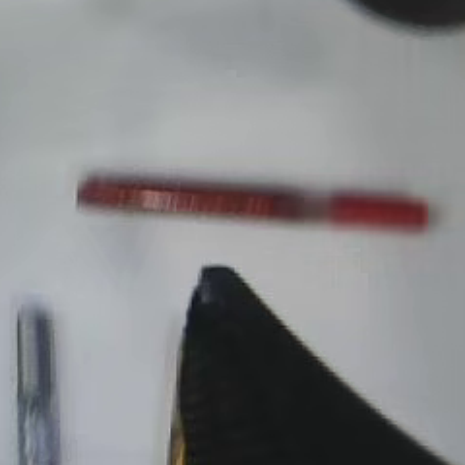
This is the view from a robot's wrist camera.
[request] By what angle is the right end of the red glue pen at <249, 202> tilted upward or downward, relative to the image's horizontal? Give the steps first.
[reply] Ends: right <435, 215>; left <78, 190>
Result: 4° downward
